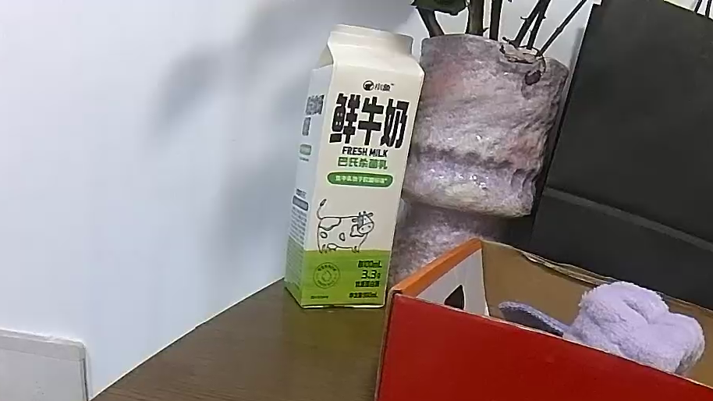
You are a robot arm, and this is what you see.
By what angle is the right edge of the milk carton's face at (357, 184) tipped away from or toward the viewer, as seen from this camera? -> away by 17°
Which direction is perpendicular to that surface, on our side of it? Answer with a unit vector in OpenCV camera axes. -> [0.30, 0.14, -0.94]
